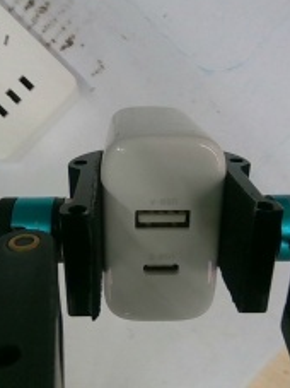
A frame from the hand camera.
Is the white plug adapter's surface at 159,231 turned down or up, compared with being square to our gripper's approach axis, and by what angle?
2° up
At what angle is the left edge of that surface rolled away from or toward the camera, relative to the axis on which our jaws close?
1° toward
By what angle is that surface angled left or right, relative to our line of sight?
8° right
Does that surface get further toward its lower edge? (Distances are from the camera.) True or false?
True
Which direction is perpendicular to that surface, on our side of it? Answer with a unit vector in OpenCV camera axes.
x=0.09, y=0.30, z=-0.95
